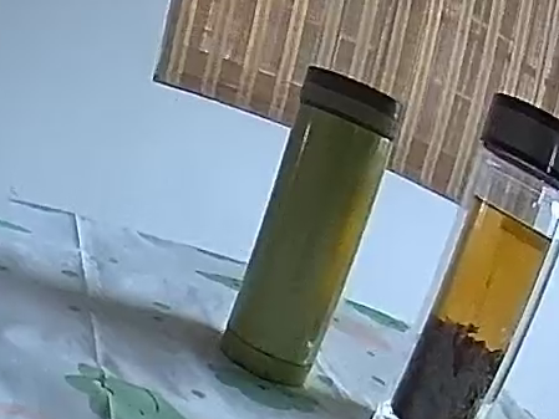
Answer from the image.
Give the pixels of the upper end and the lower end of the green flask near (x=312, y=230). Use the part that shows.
(x=357, y=81) and (x=258, y=378)
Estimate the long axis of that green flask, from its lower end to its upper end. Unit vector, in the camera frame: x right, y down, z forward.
x=0.34, y=-0.94, z=-0.09
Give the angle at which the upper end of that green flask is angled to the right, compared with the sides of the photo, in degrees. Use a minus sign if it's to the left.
18
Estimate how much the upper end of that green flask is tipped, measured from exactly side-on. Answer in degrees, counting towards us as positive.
6
